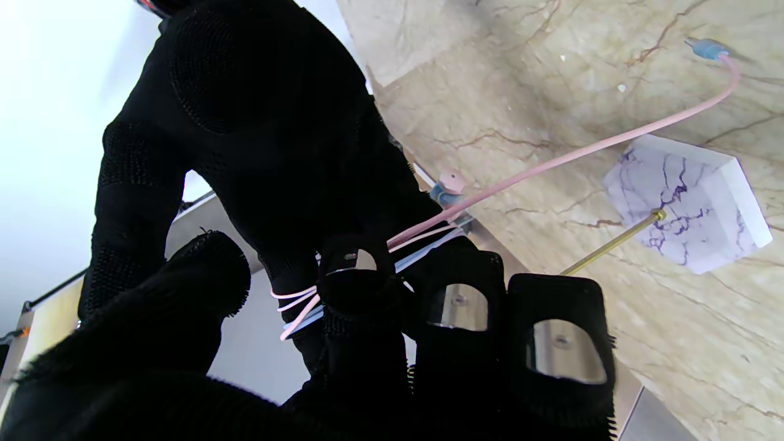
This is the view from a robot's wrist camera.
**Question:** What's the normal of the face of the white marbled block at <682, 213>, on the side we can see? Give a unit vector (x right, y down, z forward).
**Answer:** x=-0.85, y=0.51, z=-0.09

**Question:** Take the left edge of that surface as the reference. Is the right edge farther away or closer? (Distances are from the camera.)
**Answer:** Closer

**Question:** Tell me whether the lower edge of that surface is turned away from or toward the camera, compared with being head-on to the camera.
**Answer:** Away

